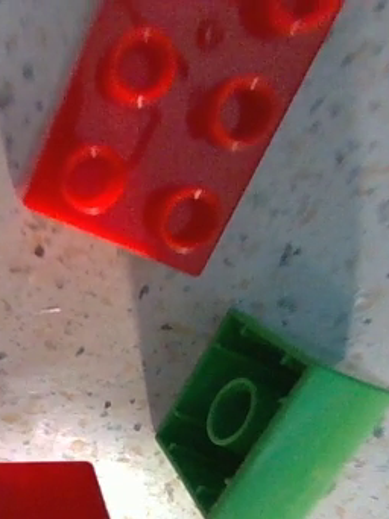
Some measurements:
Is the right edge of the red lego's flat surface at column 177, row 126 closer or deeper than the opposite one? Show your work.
Normal (right, down, forward): (0.31, 0.20, -0.93)
Result: Deeper.
